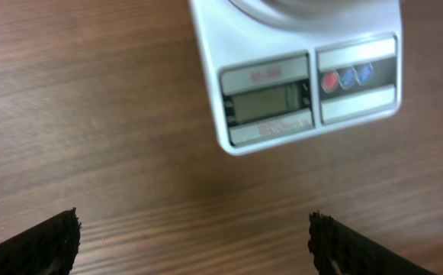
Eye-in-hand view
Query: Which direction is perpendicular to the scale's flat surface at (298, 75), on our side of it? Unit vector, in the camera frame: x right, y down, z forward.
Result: (0.26, 0.20, -0.94)
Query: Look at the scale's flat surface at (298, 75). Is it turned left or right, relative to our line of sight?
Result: right
